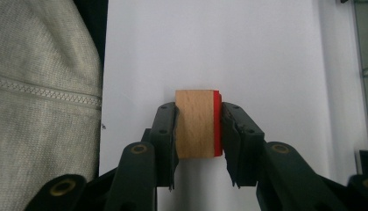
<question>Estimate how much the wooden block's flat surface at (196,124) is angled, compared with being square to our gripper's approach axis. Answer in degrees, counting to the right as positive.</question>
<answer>-4</answer>
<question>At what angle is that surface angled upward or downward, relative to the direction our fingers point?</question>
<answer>17 degrees upward.</answer>
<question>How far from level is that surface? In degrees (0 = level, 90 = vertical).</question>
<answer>7 degrees.</answer>
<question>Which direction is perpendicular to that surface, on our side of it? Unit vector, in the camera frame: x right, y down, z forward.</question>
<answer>[-0.05, 0.02, -1.00]</answer>
